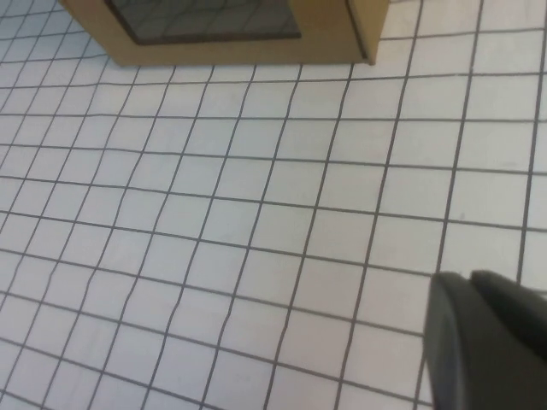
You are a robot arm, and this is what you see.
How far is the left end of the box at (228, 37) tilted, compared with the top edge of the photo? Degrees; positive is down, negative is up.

-1

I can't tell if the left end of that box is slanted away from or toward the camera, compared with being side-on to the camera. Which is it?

away

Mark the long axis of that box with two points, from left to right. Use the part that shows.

(63, 35) and (384, 39)

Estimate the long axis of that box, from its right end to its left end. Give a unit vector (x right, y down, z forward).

x=-0.88, y=-0.16, z=0.44

